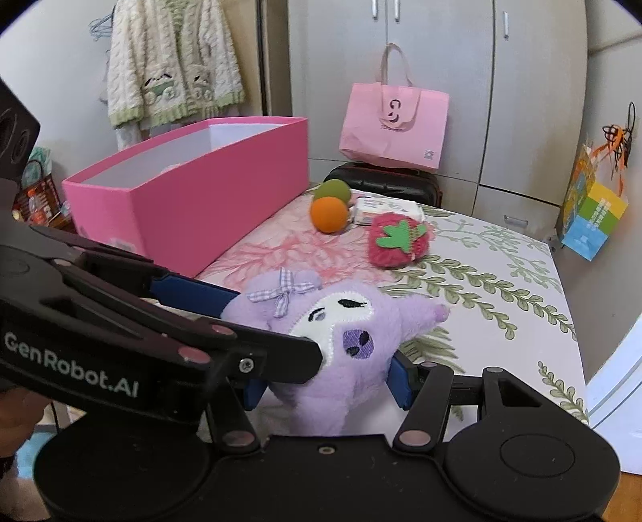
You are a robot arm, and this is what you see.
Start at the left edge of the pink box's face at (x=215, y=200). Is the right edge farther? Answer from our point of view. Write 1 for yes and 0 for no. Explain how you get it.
Normal (right, down, forward): (0.89, 0.26, -0.37)
Result: 1
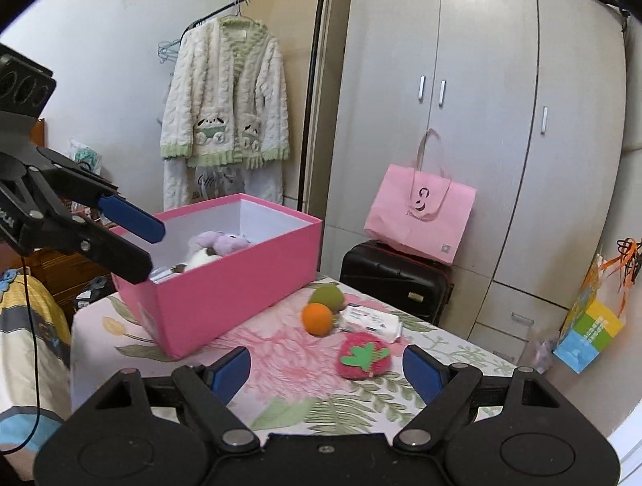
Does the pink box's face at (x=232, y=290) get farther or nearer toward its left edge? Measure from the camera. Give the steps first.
Normal (right, down, forward): (0.80, 0.33, -0.51)
Result: Nearer.
